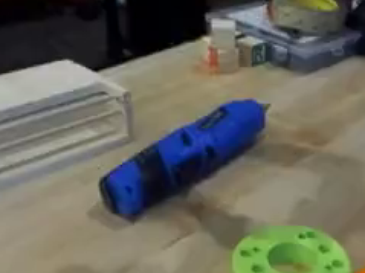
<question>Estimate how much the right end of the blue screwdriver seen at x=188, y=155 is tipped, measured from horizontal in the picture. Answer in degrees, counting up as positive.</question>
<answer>32</answer>
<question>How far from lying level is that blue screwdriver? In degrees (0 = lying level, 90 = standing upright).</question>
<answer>4°</answer>
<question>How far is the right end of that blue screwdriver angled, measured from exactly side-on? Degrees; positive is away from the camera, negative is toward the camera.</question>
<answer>37</answer>
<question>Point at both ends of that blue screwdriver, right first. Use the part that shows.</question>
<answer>x=267, y=105 and x=106, y=207</answer>
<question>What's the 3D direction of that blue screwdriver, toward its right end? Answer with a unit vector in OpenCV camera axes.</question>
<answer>[0.69, -0.41, 0.60]</answer>
